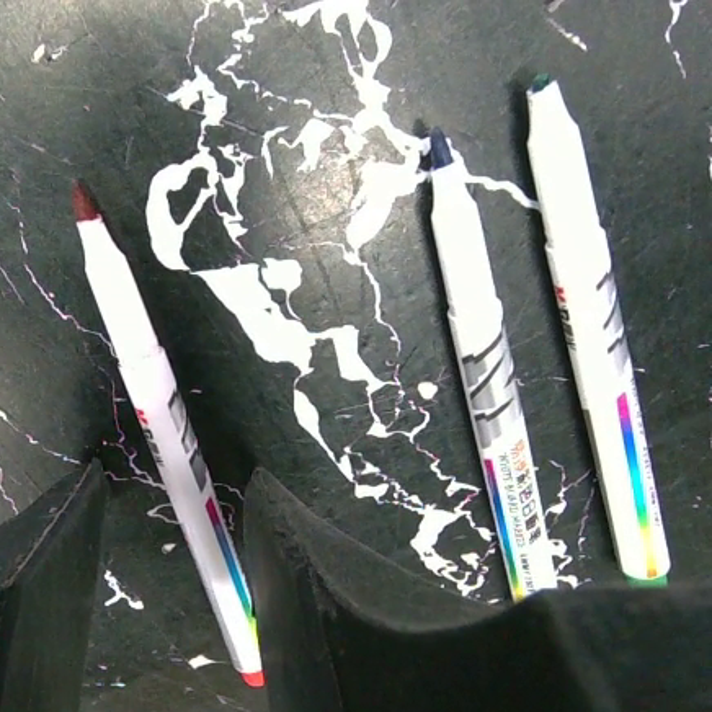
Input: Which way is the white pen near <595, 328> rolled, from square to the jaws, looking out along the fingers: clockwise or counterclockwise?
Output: counterclockwise
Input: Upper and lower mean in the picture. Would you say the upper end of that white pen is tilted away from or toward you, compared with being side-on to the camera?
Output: toward me
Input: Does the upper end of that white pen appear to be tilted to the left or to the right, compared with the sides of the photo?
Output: to the left
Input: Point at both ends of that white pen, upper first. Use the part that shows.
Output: <539, 77> and <650, 583>
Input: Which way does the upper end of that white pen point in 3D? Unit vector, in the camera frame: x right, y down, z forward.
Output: [-0.33, -0.83, -0.45]
